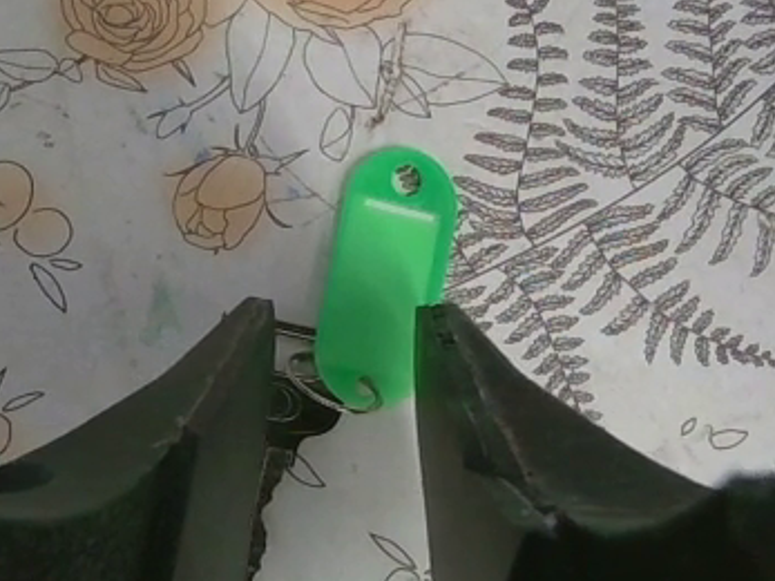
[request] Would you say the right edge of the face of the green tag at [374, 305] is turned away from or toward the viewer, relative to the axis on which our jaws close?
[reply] away
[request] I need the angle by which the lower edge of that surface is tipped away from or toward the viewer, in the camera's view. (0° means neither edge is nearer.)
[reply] away by 2 deg
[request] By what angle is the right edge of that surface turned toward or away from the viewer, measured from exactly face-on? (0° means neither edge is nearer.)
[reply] away by 12 deg
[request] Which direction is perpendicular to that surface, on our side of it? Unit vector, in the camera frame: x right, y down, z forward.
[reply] x=0.21, y=0.02, z=-0.98
